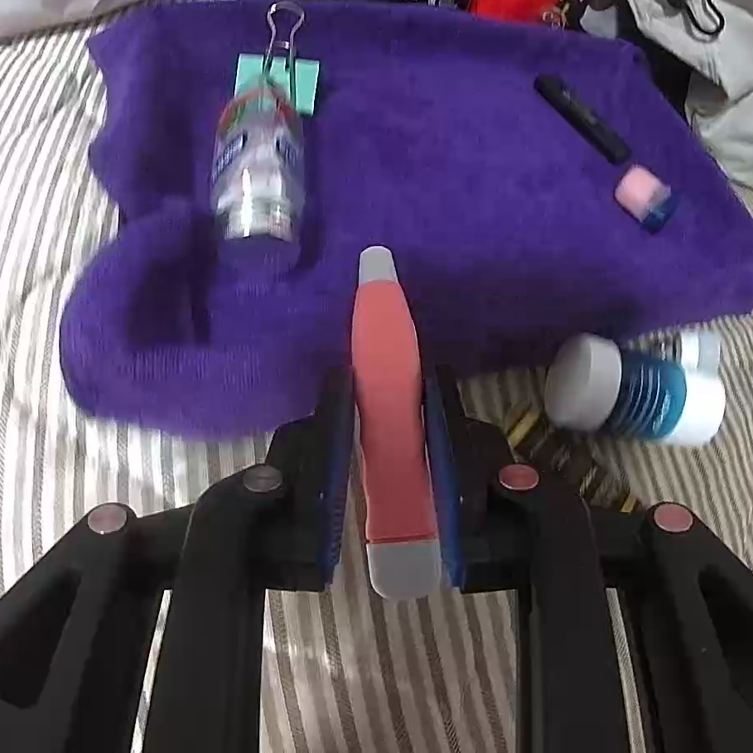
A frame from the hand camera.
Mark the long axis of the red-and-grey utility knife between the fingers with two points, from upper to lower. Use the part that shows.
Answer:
<374, 247> and <411, 599>
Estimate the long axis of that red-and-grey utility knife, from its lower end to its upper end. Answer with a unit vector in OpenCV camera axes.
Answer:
(-0.09, -0.97, 0.22)
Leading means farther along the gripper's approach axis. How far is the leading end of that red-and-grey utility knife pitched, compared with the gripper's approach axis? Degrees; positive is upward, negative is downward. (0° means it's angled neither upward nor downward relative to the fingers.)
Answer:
48
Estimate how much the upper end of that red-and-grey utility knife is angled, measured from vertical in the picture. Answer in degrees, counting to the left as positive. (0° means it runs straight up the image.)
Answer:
6
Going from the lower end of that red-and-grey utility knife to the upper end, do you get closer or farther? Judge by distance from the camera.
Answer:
Farther
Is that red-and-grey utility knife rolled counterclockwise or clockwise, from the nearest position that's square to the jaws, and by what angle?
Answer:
8 degrees CCW
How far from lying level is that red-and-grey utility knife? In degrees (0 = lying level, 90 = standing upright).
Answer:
8 degrees
